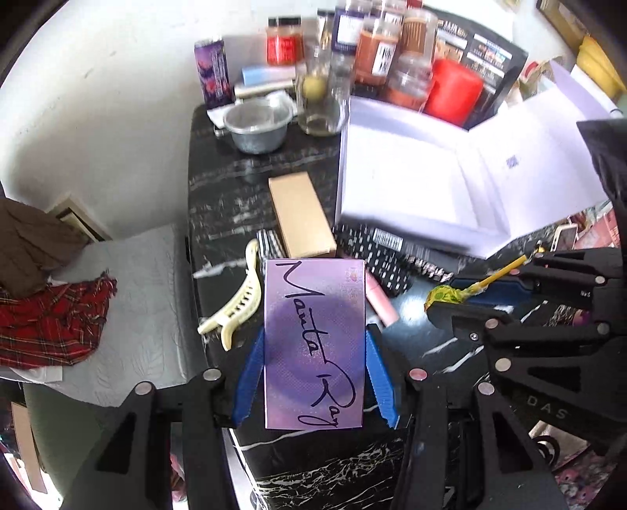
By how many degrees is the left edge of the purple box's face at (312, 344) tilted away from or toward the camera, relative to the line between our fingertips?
1° toward the camera
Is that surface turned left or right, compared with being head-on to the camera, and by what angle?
1° right
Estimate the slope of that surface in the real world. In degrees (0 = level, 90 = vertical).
11°
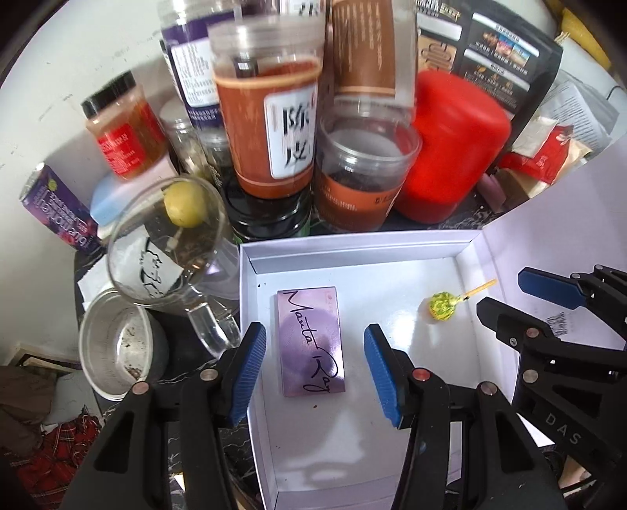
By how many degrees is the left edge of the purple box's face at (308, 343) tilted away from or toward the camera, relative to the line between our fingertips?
0°
